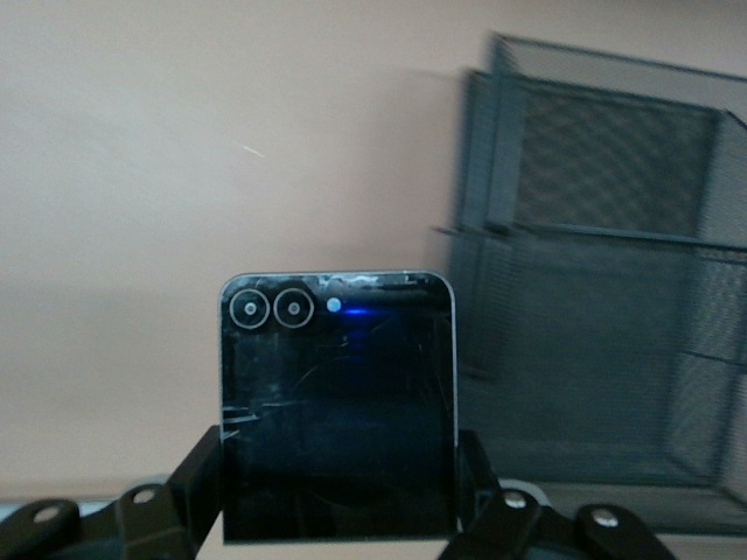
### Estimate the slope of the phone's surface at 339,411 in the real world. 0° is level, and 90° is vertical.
7°.

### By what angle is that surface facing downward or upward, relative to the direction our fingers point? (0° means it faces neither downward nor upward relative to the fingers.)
Up by 8°.

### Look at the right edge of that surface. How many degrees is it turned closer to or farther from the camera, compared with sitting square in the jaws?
Farther by 1°.

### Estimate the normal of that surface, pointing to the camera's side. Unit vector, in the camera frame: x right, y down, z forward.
(0.02, -0.02, -1.00)

